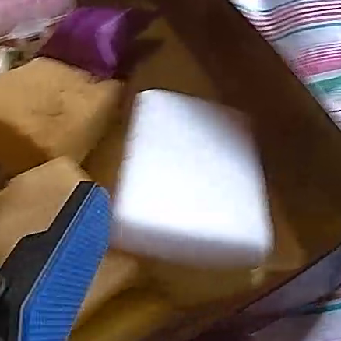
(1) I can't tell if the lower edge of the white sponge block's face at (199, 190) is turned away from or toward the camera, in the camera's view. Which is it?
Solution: Toward the camera.
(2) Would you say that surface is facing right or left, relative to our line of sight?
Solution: Right.
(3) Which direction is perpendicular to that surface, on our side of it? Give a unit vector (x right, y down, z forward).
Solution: x=0.22, y=-0.67, z=-0.71
